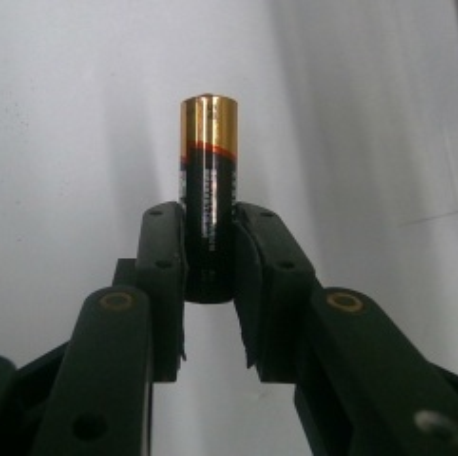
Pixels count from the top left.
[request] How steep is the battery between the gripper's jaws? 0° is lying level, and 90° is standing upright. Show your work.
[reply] Ends: upper (208, 95); lower (209, 303)
Axis, lower to upper (right, down, forward): [0.00, -0.98, -0.18]
Up: [0.14, 0.03, -0.99]
Result: 8°.
